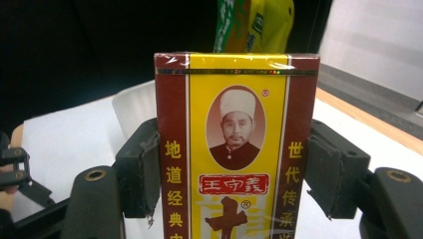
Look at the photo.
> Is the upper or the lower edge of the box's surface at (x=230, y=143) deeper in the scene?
The lower edge
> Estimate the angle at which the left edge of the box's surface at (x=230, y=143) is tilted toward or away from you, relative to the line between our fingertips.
0 degrees
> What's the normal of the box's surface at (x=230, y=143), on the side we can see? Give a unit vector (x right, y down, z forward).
x=0.01, y=0.24, z=-0.97
